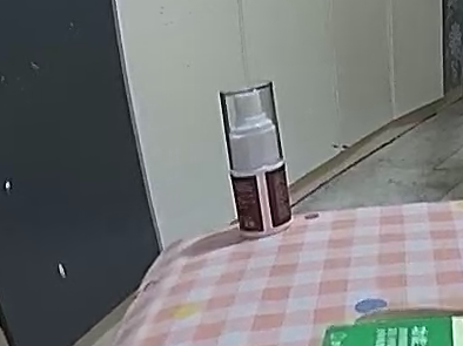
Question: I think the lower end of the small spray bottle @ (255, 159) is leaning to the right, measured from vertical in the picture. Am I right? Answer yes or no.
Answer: Yes.

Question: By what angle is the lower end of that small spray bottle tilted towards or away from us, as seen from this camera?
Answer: 5° away from us.

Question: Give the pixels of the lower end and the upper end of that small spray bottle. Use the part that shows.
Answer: (268, 232) and (244, 86)

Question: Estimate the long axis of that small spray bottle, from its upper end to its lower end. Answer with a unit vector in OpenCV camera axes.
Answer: (0.21, 0.97, 0.10)

